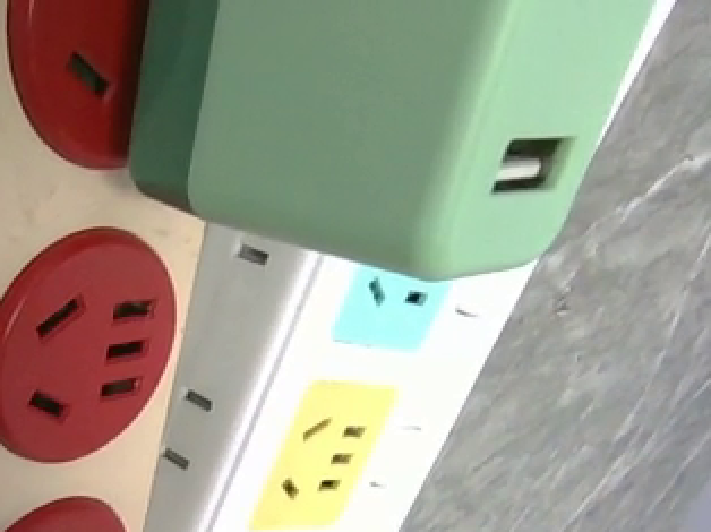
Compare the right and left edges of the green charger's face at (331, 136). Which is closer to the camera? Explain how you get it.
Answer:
Normal (right, down, forward): (-0.58, 0.09, -0.81)
Result: The right edge.
